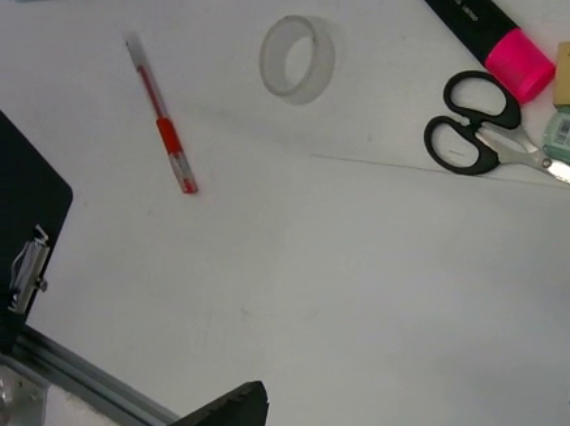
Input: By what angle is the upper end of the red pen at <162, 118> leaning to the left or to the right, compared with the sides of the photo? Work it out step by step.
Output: Ends: upper <129, 33>; lower <191, 193>
Result: 21 degrees left
